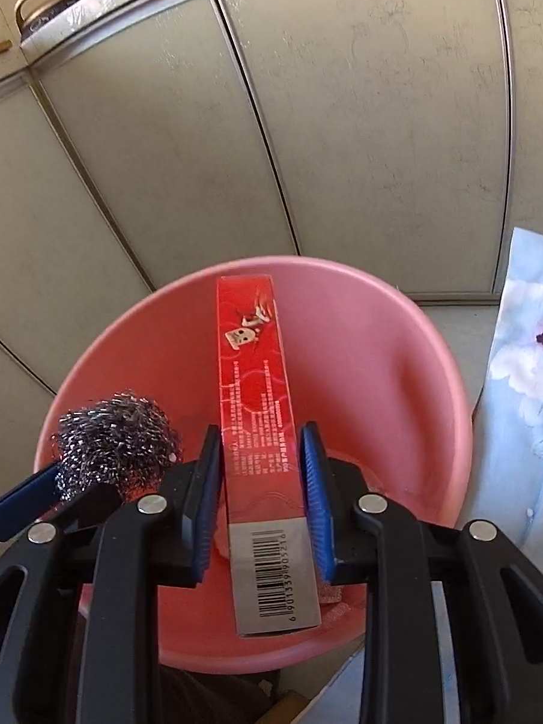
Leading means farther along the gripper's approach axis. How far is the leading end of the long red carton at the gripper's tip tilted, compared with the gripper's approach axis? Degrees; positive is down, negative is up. -34
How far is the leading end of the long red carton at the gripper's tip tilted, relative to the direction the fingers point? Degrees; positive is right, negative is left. -6
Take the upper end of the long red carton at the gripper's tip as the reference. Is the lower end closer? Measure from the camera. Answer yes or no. Yes
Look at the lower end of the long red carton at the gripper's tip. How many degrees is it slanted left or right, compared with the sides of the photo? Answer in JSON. {"direction": "right", "degrees": 5}
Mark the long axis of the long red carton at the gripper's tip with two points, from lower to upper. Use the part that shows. [277, 633] and [244, 274]
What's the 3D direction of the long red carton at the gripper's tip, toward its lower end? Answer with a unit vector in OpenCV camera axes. (0.10, 0.79, -0.61)
